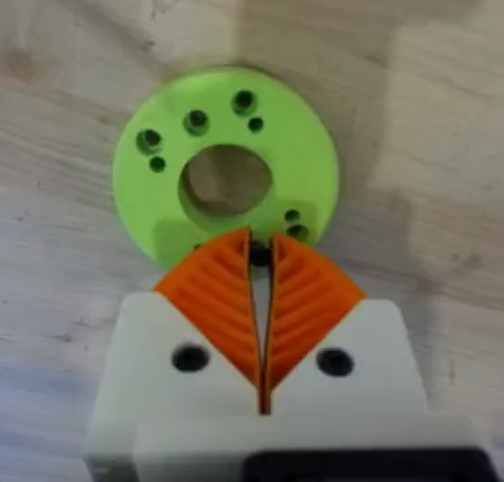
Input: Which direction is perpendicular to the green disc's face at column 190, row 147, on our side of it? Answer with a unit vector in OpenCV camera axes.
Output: (0.06, 0.43, -0.90)
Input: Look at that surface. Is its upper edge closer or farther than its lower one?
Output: closer
